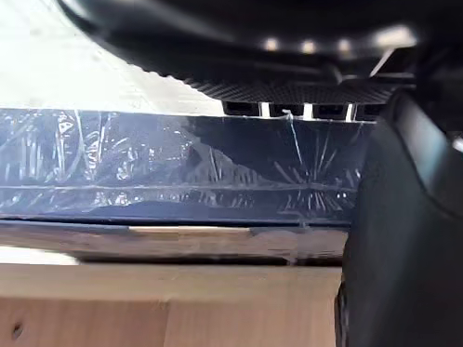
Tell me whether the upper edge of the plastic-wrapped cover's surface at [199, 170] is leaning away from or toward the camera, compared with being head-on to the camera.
Away from the camera.
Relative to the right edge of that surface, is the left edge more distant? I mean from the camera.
Yep.
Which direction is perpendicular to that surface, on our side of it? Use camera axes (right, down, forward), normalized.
[-0.28, -0.38, -0.88]
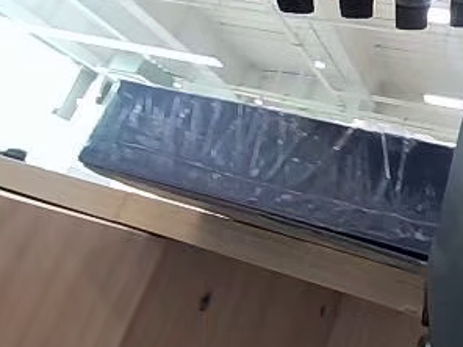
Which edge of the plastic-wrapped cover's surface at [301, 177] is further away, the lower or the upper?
The upper edge.
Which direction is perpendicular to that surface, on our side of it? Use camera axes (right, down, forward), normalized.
[-0.31, -0.41, -0.86]
